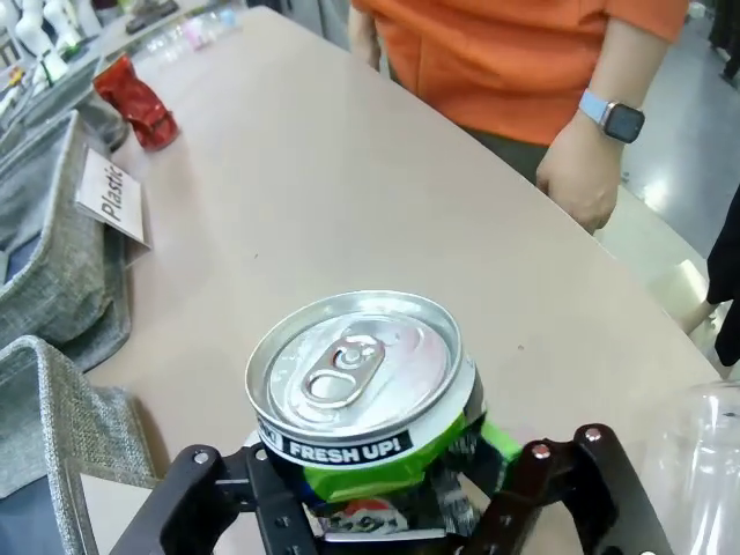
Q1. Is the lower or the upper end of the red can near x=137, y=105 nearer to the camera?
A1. the upper end

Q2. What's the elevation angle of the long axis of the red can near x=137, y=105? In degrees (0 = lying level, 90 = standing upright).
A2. 80°

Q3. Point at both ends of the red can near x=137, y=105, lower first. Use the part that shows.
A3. x=170, y=143 and x=105, y=67

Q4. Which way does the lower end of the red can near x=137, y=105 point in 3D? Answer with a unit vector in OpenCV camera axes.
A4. x=0.33, y=0.50, z=0.80

